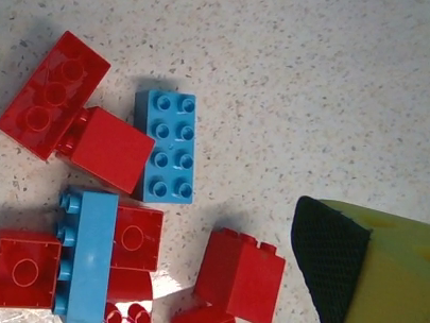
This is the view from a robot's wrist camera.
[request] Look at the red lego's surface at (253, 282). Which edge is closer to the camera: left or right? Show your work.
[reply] Normal (right, down, forward): (0.56, 0.02, -0.83)
Result: Left
